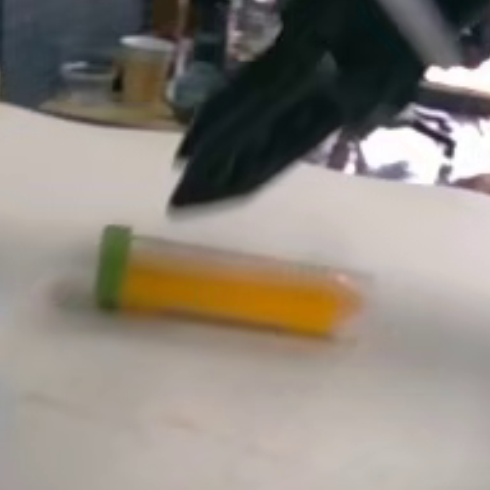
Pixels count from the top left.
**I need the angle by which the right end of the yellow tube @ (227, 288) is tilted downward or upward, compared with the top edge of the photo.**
9 deg down

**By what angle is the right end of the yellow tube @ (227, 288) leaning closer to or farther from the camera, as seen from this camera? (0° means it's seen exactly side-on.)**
6 deg farther

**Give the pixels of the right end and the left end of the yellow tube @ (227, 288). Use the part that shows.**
(360, 310) and (97, 266)

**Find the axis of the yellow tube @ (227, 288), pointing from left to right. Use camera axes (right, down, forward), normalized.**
x=0.98, y=0.17, z=0.12

